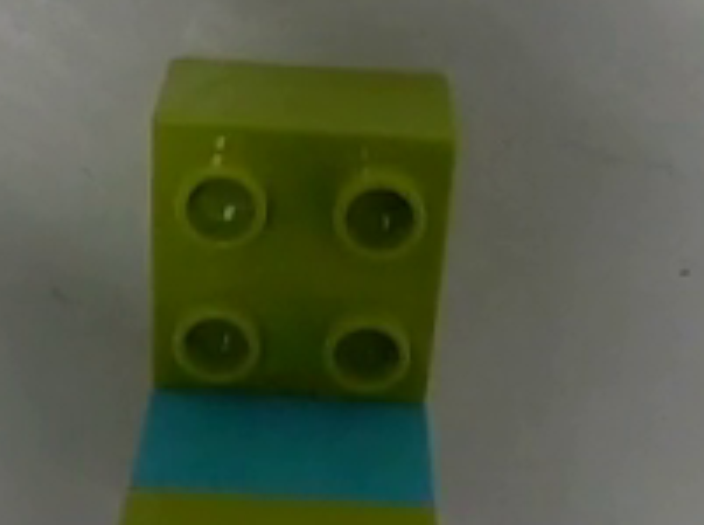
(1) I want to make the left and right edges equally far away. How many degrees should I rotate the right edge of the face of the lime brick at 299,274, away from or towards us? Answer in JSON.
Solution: {"turn": "away", "degrees": 3}
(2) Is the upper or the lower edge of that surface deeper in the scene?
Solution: Lower.
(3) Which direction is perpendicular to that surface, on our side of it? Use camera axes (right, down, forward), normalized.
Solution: x=-0.01, y=0.42, z=-0.91
